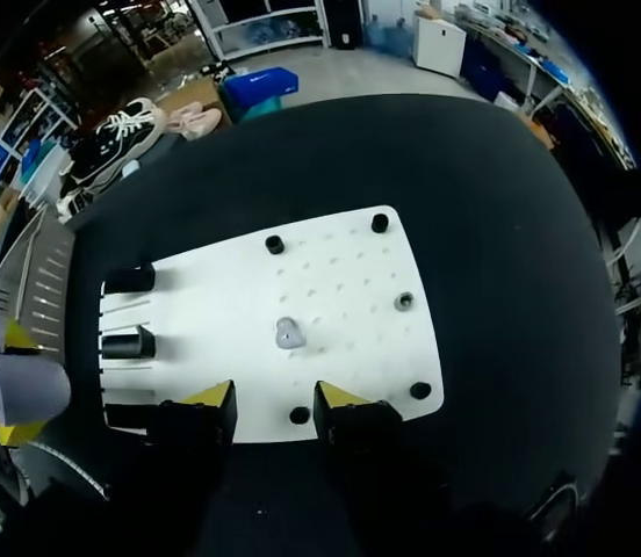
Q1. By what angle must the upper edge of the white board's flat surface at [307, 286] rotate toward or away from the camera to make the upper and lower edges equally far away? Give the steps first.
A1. Normal (right, down, forward): x=-0.06, y=-0.32, z=-0.95
Result: turn it toward the camera by 17°

